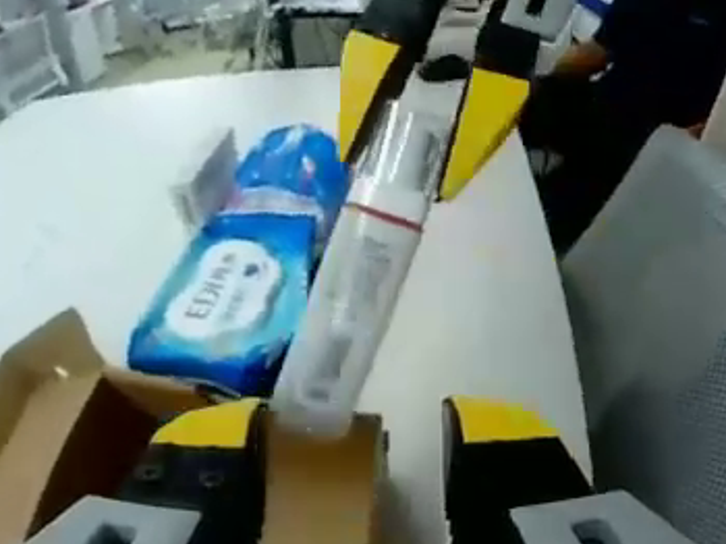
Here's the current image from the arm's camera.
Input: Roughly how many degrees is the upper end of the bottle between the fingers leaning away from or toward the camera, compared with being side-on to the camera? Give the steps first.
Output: Ends: upper (421, 110); lower (300, 431)
Axis, lower to upper (right, down, forward): [0.35, -0.94, -0.01]
Result: Toward the camera by 1°
